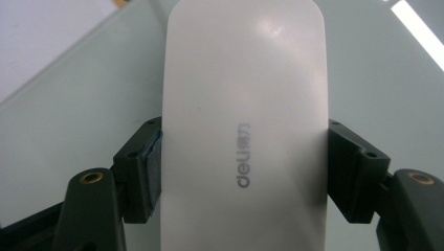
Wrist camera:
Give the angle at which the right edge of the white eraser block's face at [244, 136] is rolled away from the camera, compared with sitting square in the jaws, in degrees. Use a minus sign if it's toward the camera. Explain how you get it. Normal (right, down, forward): [-0.01, -0.08, -1.00]
Line between the fingertips: [1.00, 0.01, 0.01]
Result: -1
